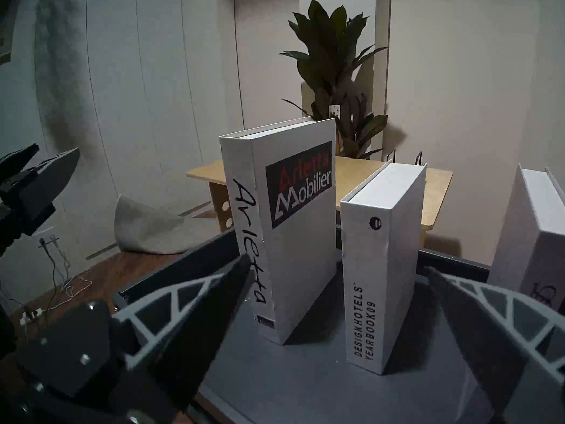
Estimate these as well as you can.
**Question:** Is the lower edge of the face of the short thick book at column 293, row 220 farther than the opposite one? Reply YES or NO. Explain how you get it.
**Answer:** Normal (right, down, forward): x=0.81, y=0.20, z=-0.56
Result: YES

